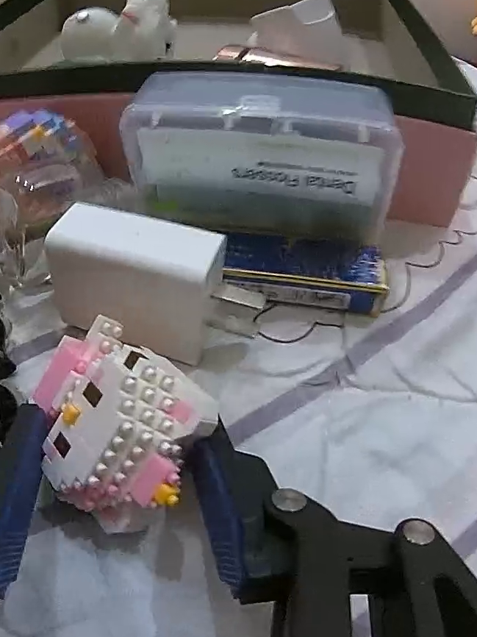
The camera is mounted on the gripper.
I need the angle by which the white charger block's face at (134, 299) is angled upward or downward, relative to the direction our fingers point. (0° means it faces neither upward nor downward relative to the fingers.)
down by 29°
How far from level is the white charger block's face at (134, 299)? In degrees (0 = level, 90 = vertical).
77°
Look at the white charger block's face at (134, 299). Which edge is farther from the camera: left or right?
left
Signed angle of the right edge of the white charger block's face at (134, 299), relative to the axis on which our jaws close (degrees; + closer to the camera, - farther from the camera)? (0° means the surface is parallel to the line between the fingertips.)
28
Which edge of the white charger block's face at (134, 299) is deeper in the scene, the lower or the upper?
lower
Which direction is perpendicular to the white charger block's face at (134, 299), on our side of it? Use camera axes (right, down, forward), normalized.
x=-0.29, y=0.63, z=-0.72
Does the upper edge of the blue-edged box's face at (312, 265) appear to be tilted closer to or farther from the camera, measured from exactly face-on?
farther
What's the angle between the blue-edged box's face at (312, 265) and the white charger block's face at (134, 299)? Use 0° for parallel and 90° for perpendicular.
72°
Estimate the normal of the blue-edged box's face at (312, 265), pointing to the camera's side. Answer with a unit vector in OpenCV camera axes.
x=-0.02, y=-0.51, z=-0.86
